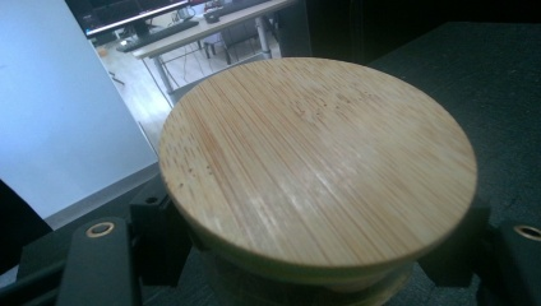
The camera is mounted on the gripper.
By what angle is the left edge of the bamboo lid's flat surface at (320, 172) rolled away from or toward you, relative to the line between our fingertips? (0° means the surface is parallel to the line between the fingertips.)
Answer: Away by 1°.
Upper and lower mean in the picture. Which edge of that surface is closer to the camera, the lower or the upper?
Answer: Lower.
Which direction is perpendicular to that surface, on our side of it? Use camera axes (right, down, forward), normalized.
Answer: x=-0.01, y=-0.71, z=-0.71
